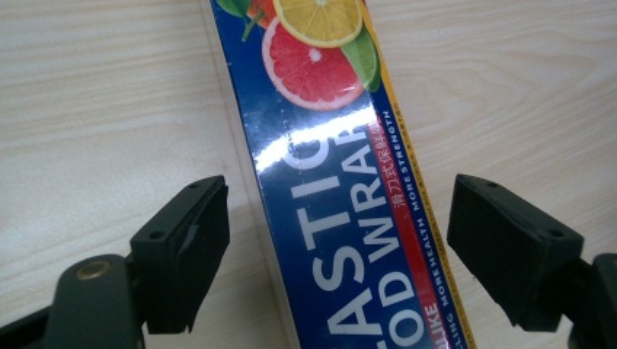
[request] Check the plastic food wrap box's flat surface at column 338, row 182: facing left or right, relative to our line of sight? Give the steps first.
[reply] Normal (right, down, forward): (0.18, -0.15, -0.97)
Result: right
